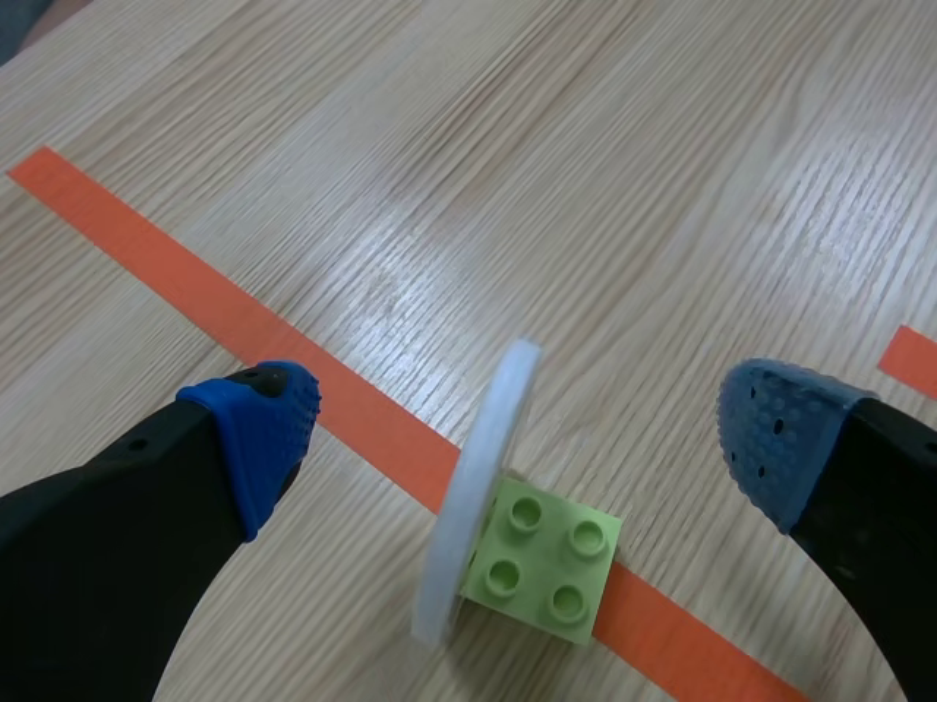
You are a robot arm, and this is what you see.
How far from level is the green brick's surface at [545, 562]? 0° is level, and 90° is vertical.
3 degrees
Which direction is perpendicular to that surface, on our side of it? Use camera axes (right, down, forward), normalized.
[-0.08, -0.37, -0.93]
